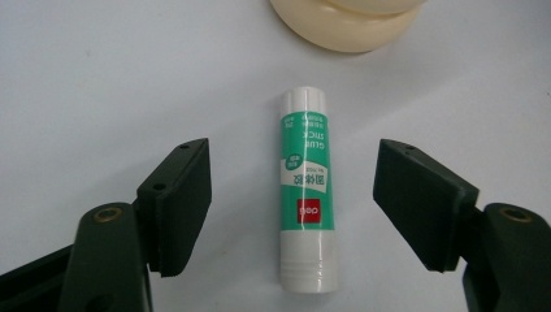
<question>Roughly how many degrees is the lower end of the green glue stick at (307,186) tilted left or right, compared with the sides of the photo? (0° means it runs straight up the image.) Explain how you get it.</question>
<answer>Ends: lower (310,293); upper (304,87)
Result: 2 degrees right</answer>
